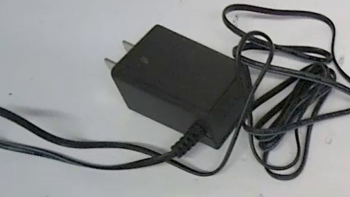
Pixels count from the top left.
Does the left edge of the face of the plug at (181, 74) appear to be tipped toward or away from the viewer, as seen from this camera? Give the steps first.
Normal (right, down, forward): x=-0.25, y=-0.62, z=-0.74
Result: away from the viewer
